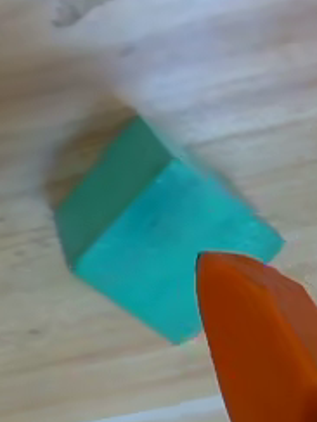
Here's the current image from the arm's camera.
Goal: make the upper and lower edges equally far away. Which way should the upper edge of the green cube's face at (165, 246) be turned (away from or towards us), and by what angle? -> turn it away from us by 27 degrees
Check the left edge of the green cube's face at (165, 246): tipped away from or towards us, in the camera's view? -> towards
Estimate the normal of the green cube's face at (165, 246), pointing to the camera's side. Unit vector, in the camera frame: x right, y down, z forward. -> x=0.22, y=0.39, z=-0.89
